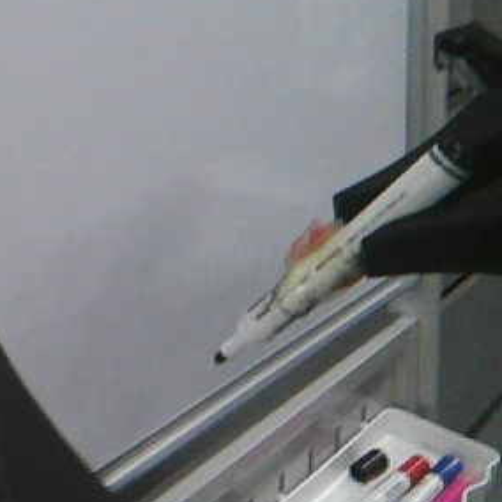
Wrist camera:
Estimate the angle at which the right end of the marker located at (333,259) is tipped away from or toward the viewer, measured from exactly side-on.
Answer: 23 degrees toward.
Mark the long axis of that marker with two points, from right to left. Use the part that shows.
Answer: (457,146) and (217,364)
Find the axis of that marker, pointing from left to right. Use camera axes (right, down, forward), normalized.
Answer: (0.63, -0.65, -0.42)
